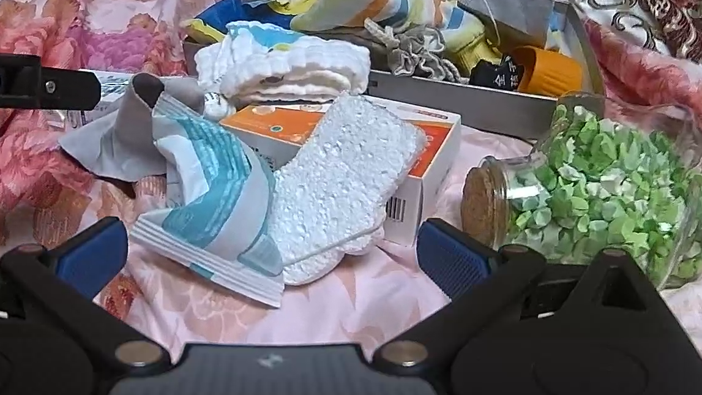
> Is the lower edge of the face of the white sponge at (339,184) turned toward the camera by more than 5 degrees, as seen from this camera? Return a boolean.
true
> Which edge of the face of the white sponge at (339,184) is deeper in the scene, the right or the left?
the left edge
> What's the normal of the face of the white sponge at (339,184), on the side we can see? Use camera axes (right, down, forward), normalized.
[-0.26, -0.32, -0.91]
